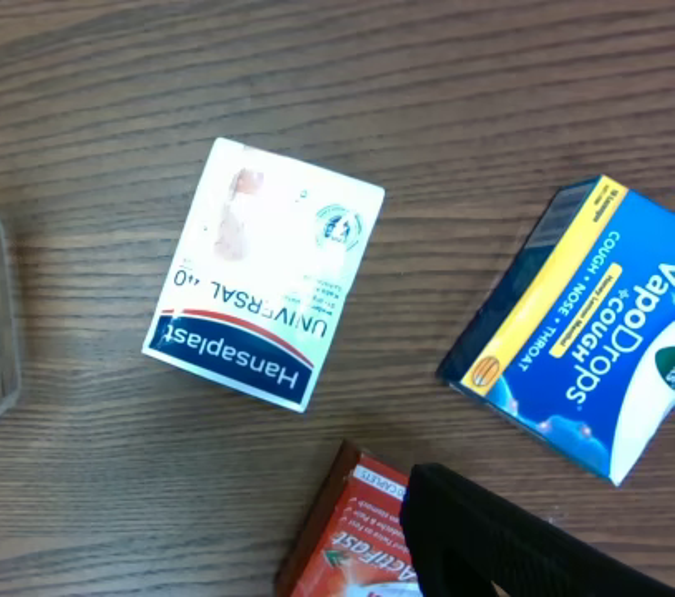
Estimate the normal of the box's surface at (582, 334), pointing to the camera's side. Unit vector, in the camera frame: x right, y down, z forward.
[0.21, -0.01, -0.98]
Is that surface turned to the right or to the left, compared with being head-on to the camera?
To the right.
